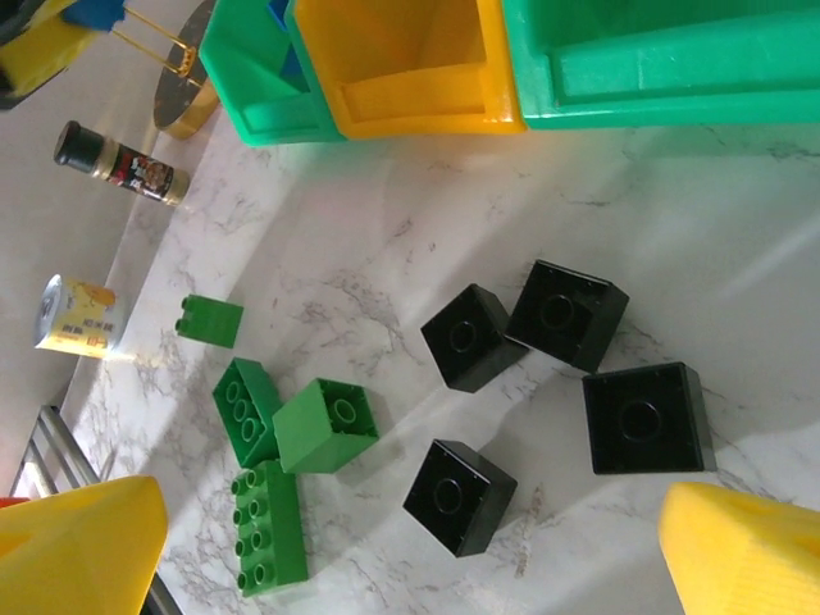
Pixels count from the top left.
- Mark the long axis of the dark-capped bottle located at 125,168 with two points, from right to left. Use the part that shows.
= 185,194 and 57,139
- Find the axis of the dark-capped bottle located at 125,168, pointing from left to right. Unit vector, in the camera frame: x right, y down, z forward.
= (0.68, 0.27, 0.68)
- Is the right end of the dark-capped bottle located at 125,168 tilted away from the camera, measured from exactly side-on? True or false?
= true
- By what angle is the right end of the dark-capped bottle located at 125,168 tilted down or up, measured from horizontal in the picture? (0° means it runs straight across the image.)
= down by 23 degrees
